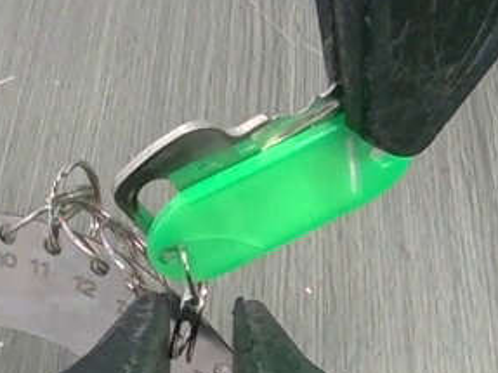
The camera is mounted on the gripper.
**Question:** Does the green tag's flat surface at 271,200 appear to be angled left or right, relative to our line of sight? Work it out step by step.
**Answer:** Normal (right, down, forward): [0.36, 0.50, -0.79]
Result: Right.

